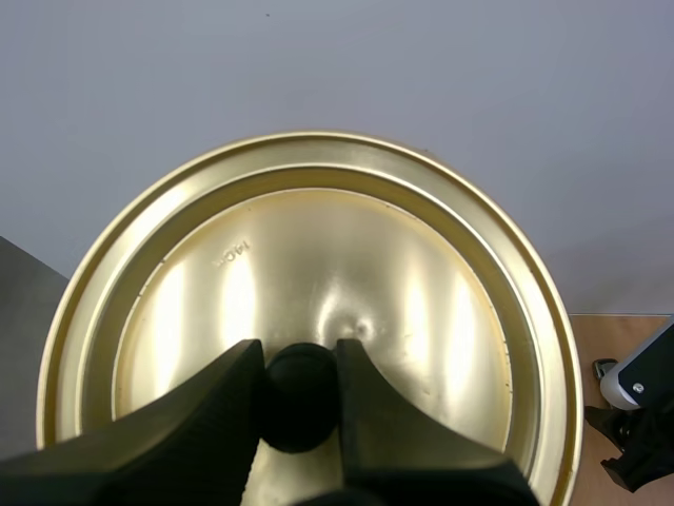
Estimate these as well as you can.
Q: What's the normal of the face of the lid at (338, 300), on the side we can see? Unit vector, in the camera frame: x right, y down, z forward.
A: (-0.04, -0.17, -0.98)
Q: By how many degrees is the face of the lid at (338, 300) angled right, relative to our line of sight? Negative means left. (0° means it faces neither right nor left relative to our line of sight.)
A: -2
